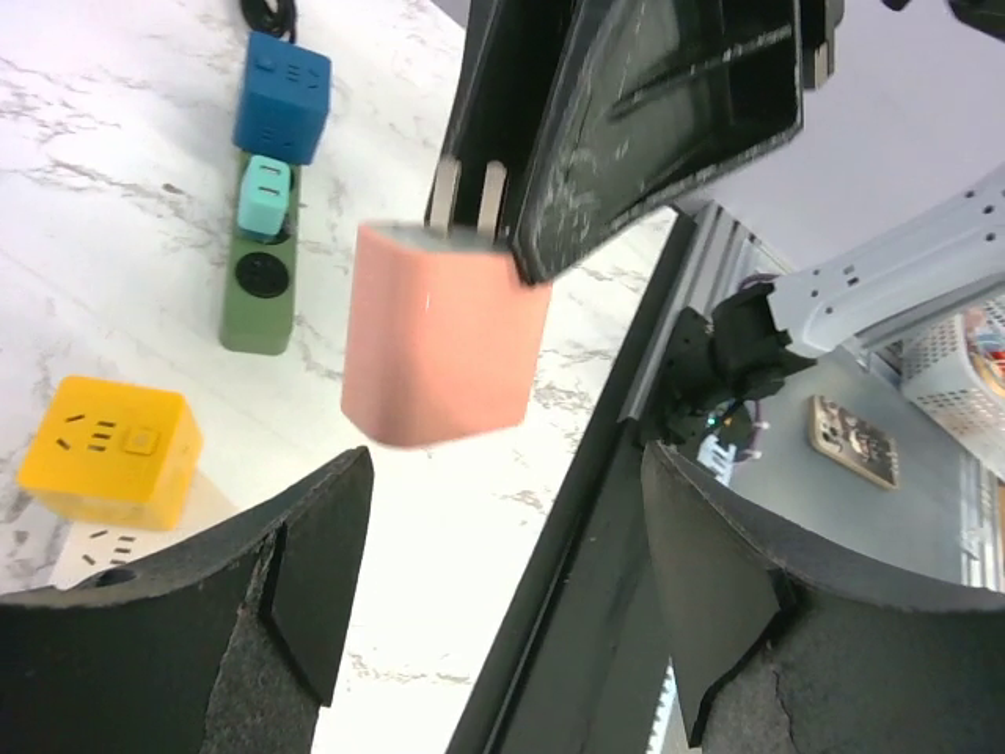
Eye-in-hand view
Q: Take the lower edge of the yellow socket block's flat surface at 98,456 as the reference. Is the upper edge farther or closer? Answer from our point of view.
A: Farther
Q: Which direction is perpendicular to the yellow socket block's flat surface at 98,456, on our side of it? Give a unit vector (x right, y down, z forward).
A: x=0.27, y=-0.46, z=-0.84
